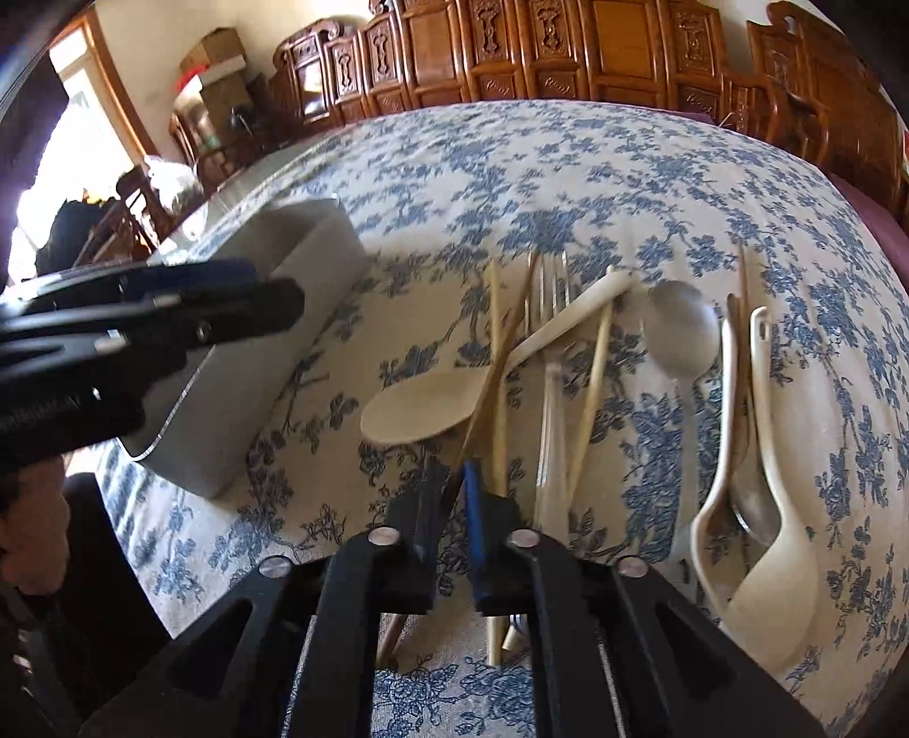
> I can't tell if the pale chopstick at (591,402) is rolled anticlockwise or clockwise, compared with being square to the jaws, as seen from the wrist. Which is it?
Clockwise.
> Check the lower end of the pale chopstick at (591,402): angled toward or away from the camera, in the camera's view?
Toward the camera.
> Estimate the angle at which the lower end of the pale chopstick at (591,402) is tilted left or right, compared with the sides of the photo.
Left by 12 deg.
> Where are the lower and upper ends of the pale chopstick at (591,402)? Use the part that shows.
(566,503) and (608,300)
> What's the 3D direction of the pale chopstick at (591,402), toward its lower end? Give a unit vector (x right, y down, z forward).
(-0.36, 0.81, -0.46)
